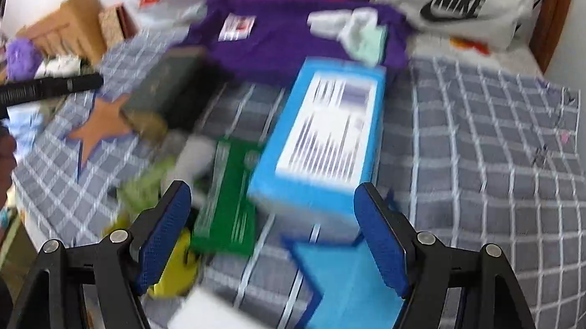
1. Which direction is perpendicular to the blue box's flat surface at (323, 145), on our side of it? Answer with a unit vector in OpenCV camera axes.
x=-0.12, y=-0.48, z=-0.87
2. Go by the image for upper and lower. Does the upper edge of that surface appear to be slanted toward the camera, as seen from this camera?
Nope.
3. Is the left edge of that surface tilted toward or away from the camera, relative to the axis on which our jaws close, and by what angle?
11° away.
